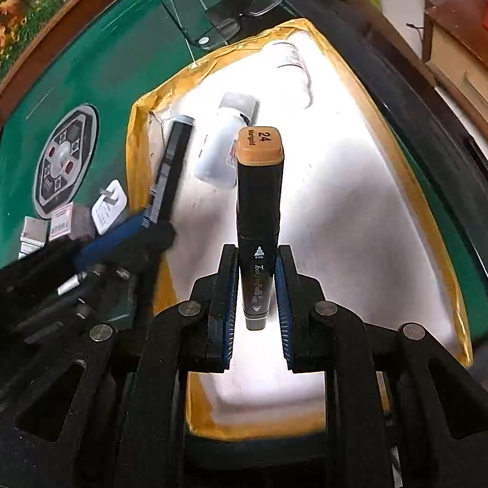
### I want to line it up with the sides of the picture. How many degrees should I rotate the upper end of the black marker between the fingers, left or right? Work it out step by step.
Ends: upper (261, 126); lower (255, 330)
Result: Turn it 2° left.

